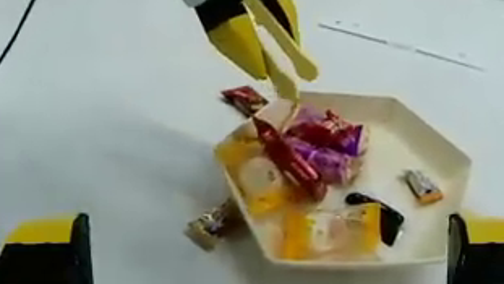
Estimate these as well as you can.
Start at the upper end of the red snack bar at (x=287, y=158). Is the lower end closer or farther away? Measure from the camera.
closer

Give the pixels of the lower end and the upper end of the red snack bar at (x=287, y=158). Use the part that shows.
(x=323, y=197) and (x=252, y=118)

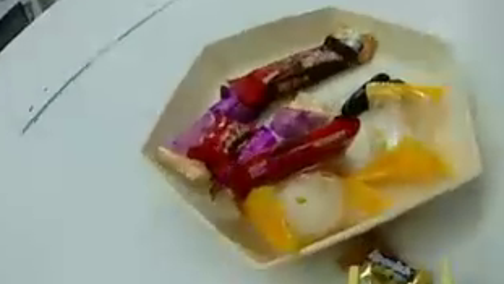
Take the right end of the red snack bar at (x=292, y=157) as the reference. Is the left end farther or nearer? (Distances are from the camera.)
nearer

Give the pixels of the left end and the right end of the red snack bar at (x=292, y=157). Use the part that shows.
(x=224, y=188) and (x=361, y=127)

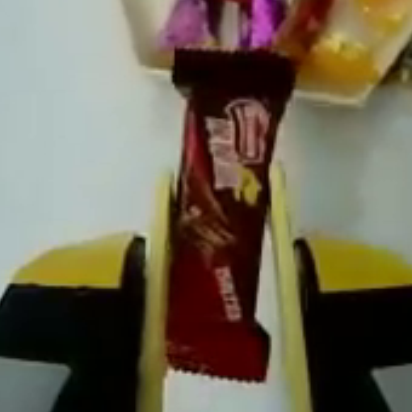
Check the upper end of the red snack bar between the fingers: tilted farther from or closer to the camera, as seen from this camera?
farther

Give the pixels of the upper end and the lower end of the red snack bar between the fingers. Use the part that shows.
(x=231, y=48) and (x=205, y=376)

